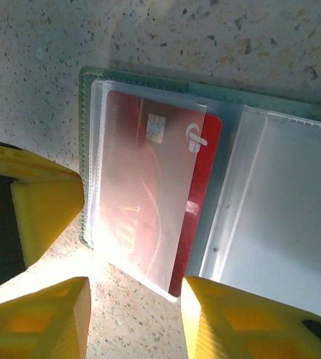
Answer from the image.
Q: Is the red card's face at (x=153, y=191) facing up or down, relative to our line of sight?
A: Down
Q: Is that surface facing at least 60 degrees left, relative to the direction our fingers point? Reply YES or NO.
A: NO
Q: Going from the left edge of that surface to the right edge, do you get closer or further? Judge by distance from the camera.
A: Closer
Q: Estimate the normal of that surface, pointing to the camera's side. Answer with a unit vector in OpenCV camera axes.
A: x=-0.59, y=0.24, z=-0.77
